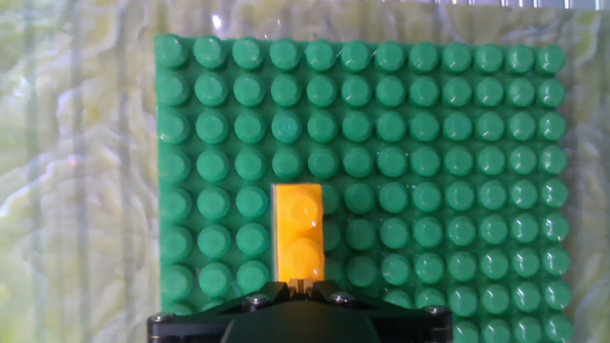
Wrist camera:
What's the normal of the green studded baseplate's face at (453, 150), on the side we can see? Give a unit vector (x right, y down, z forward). (0.13, -0.02, -0.99)
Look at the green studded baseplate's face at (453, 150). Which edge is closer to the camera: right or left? the left edge
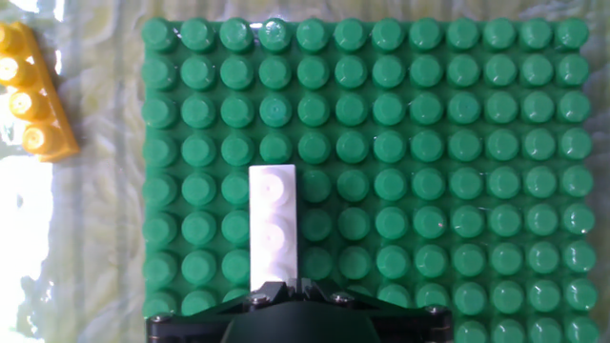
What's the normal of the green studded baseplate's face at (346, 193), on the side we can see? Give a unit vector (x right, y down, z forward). (0.02, -0.05, -1.00)
